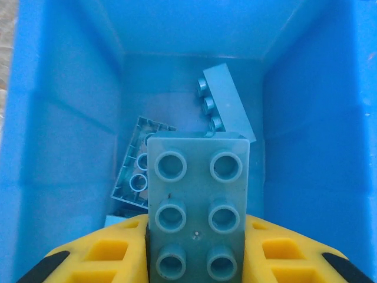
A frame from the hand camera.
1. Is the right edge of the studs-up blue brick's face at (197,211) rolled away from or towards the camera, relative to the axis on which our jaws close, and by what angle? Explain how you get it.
Normal (right, down, forward): (-0.03, 0.11, -0.99)
Line between the fingertips: (1.00, 0.00, -0.03)
Result: 0°
